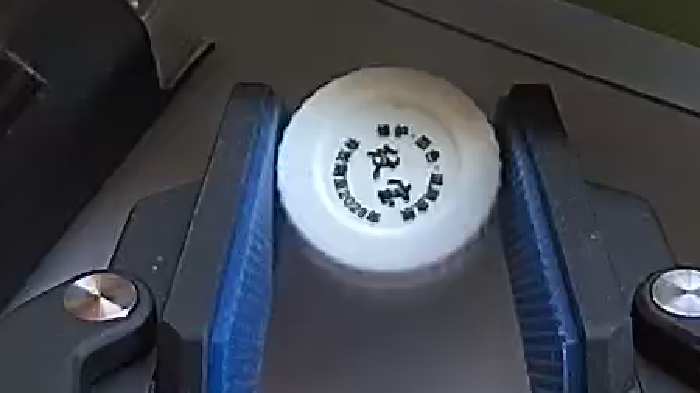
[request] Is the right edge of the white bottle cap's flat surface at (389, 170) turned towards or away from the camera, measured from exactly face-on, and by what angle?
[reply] 4° towards
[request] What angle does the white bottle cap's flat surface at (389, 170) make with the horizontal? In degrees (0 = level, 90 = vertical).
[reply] 1°
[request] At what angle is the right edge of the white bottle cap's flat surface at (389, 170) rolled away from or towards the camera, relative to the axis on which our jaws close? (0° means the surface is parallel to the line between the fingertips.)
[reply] 4° towards
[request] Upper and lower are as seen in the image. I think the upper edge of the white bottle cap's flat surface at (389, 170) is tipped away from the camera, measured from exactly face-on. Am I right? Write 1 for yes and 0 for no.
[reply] 1
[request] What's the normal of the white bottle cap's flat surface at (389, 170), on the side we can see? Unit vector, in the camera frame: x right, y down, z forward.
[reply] [-0.10, -0.21, -0.97]
